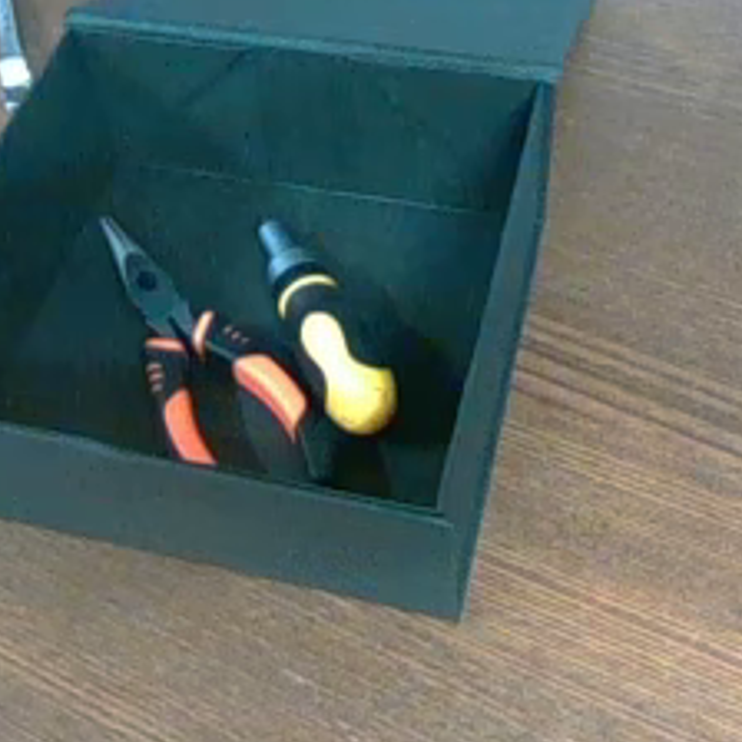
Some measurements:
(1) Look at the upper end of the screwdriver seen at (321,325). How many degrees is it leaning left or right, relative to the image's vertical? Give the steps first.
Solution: Ends: upper (267,220); lower (376,431)
Result: left by 27°
